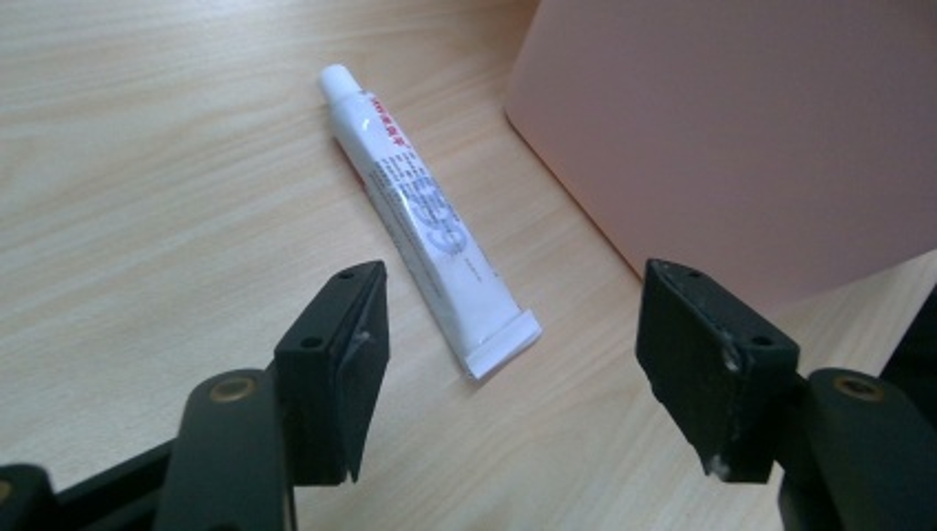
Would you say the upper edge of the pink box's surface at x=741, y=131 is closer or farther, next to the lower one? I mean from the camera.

Closer.

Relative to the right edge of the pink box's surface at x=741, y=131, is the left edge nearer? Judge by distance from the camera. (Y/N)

N

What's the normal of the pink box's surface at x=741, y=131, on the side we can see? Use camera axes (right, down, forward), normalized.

[-0.75, 0.47, -0.46]

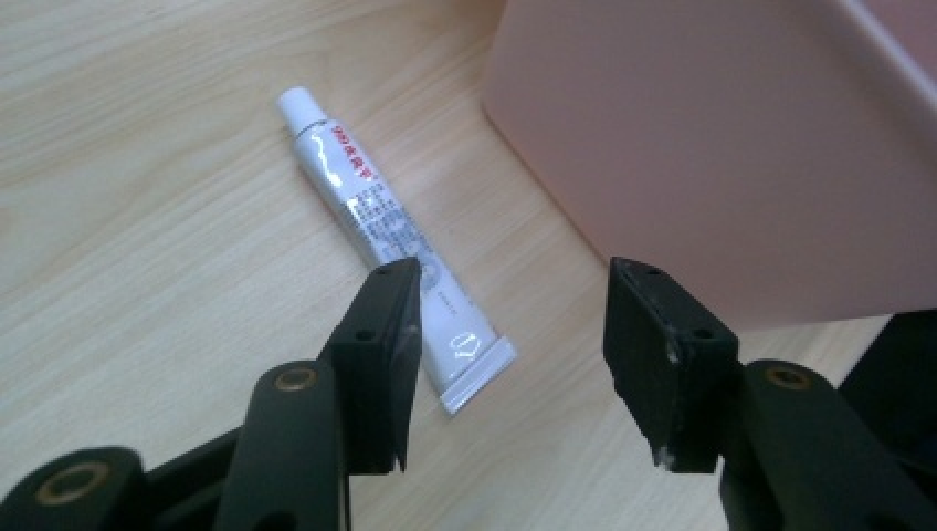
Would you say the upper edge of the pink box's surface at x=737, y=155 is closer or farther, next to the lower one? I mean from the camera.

Closer.

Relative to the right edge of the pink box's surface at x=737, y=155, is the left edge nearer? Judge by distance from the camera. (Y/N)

N

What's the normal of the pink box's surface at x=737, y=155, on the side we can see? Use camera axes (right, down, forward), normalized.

[-0.75, 0.60, -0.29]

